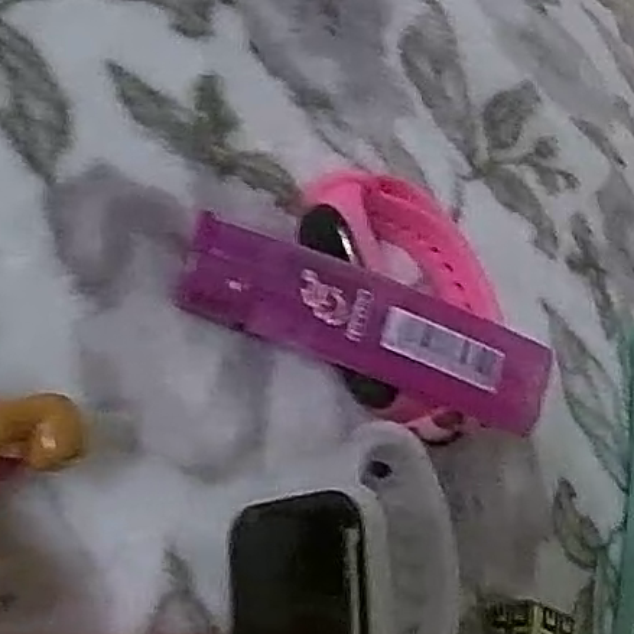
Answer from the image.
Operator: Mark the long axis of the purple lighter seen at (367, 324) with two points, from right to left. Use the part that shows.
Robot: (542, 403) and (185, 254)
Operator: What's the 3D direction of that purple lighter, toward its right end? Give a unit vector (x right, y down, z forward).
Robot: (0.93, 0.34, 0.14)
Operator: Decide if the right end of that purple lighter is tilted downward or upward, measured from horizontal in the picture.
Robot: Down.
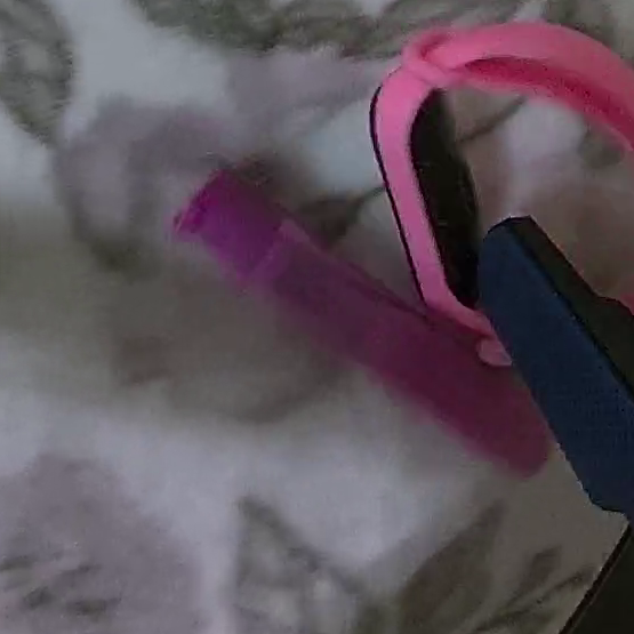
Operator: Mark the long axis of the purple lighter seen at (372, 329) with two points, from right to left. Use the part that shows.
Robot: (552, 452) and (194, 196)
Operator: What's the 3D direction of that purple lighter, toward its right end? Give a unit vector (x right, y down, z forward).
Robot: (0.76, 0.57, 0.31)
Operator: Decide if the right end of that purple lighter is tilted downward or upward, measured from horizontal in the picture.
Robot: Down.
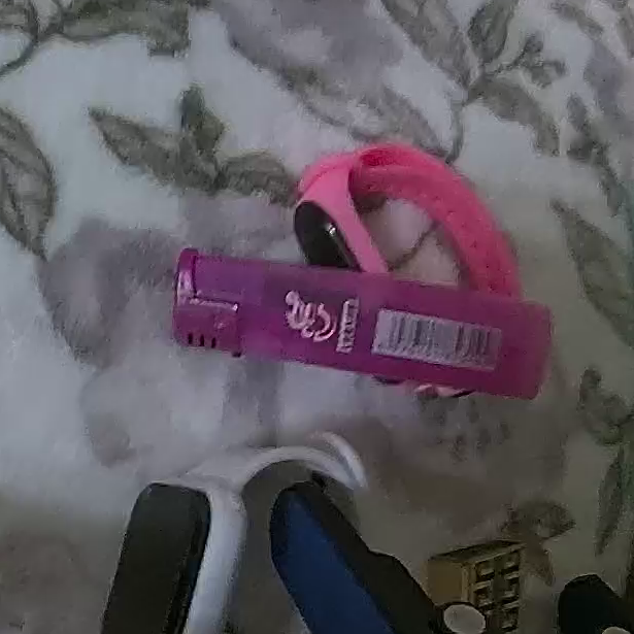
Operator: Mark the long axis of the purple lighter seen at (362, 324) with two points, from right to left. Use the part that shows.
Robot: (547, 358) and (173, 292)
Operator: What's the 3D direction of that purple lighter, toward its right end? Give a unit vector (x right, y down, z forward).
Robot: (0.99, 0.16, 0.02)
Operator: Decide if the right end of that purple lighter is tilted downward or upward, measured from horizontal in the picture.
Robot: Down.
